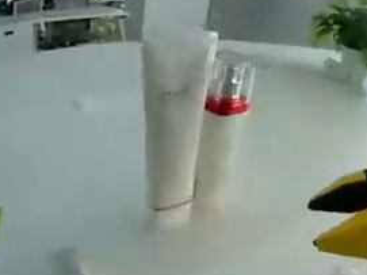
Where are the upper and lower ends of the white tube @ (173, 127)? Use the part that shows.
(178, 28) and (171, 225)
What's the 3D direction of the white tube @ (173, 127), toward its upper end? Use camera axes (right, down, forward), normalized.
[0.05, -0.87, -0.48]
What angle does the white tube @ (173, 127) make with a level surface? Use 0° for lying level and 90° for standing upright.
88 deg.
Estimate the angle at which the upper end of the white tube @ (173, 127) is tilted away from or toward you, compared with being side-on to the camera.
Toward me by 31 deg.
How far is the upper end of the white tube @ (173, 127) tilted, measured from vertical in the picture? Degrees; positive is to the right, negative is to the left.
2
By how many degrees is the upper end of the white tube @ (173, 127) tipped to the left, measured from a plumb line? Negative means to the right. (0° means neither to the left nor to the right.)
1
